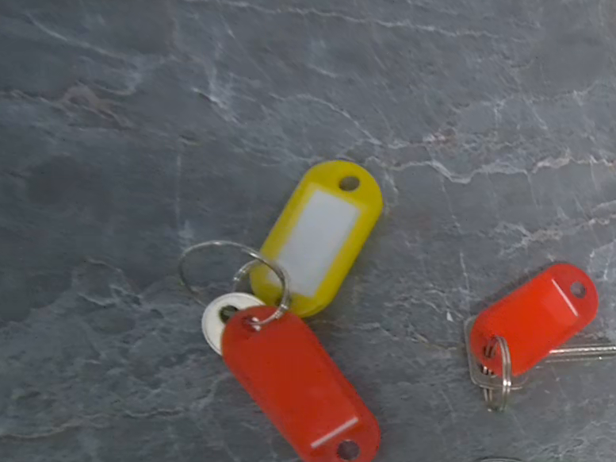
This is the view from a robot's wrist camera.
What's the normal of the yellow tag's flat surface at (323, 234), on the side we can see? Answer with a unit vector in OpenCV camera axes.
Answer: (-0.29, -0.49, -0.82)
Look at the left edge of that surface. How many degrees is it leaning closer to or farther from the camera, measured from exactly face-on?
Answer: 18 deg farther
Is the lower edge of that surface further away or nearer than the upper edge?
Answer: nearer
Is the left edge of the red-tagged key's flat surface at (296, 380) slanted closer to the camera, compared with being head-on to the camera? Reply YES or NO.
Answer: NO
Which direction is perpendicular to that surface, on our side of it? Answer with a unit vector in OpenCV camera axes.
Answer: (-0.14, -0.17, -0.97)
